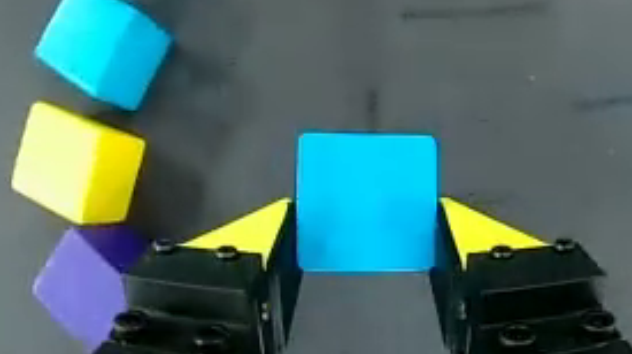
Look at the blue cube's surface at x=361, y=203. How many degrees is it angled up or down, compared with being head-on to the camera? 3° down
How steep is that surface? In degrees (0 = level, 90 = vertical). 3°
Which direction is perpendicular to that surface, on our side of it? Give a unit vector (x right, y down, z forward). x=-0.08, y=0.00, z=-1.00
